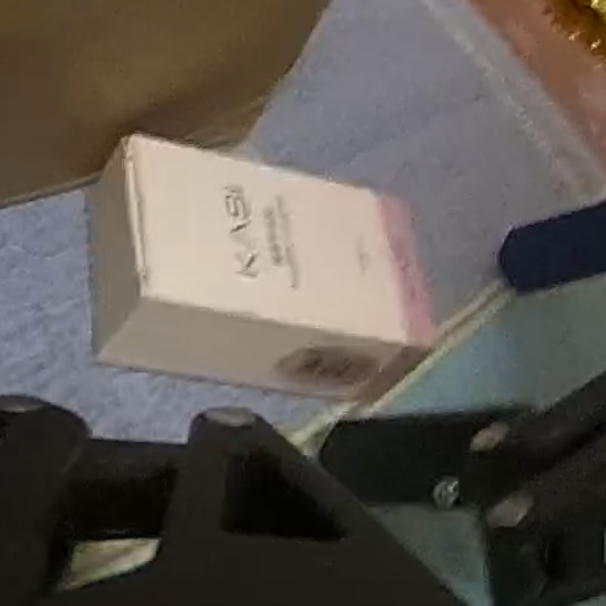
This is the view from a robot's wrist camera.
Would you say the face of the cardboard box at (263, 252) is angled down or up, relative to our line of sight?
Up

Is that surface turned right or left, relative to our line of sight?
Right

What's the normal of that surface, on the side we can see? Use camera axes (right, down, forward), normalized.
(0.53, -0.53, -0.66)

